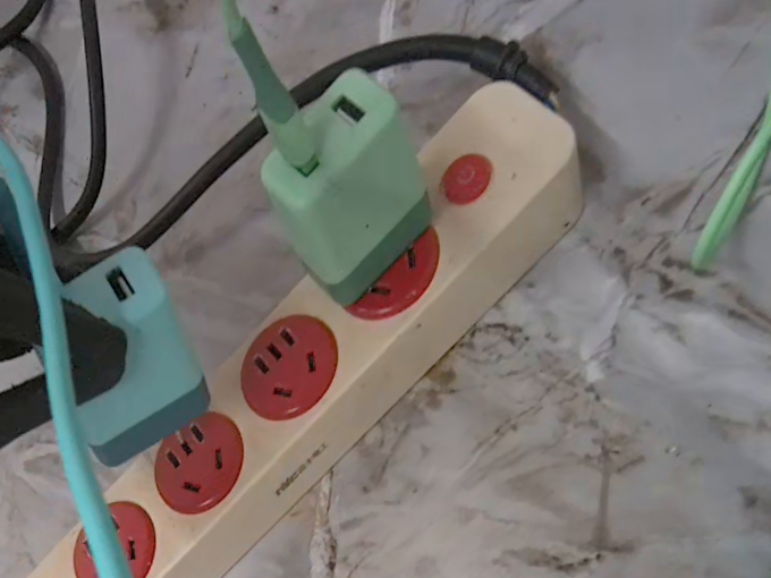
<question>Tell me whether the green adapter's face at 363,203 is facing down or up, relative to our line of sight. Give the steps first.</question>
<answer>Normal (right, down, forward): x=0.59, y=0.50, z=-0.64
Result: Down</answer>
